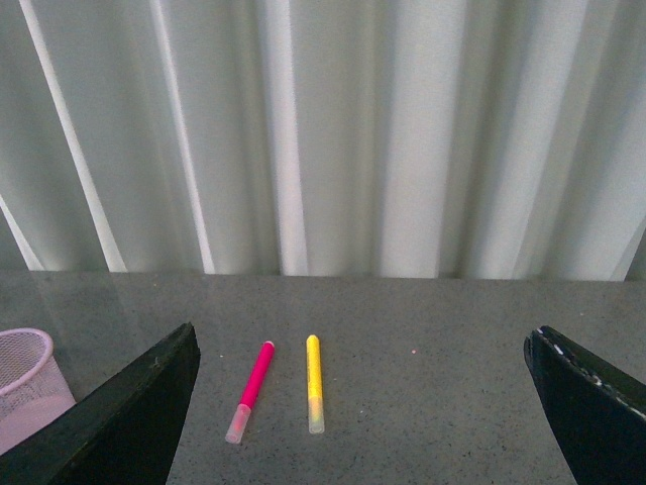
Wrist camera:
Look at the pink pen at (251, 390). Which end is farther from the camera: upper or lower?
The upper end
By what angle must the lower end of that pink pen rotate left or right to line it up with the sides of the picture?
Turn it right by 21°
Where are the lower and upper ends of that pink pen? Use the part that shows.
(231, 443) and (270, 341)
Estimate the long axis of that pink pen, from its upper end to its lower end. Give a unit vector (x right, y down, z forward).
(-0.17, 0.51, -0.85)
